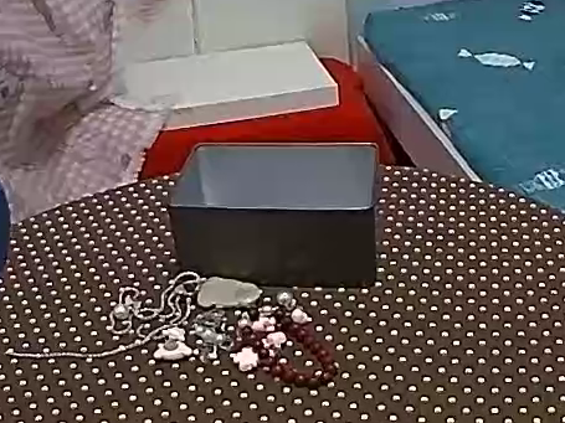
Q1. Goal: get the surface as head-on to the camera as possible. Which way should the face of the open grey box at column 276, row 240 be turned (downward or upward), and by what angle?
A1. turn it upward by 35°

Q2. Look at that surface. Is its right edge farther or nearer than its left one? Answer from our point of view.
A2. nearer

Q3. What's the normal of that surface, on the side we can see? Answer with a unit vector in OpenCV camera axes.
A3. (-0.14, 0.54, -0.83)

